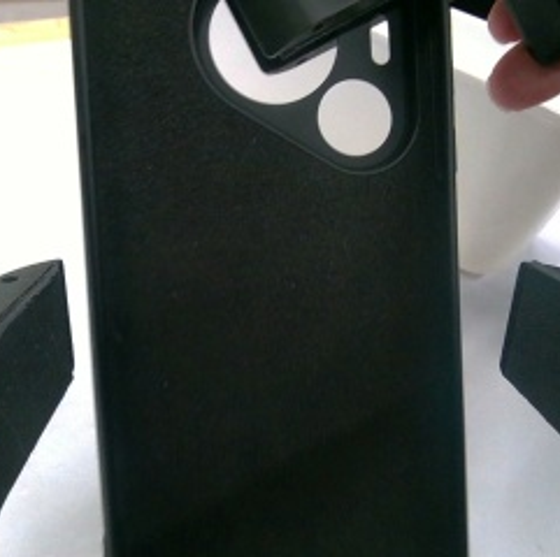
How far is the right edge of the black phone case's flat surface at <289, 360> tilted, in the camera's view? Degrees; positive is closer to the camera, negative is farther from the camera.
-8
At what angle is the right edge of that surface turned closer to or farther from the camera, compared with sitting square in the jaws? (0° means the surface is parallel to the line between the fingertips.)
farther from the camera by 2 degrees
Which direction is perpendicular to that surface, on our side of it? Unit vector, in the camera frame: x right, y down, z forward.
[0.13, -0.29, -0.95]
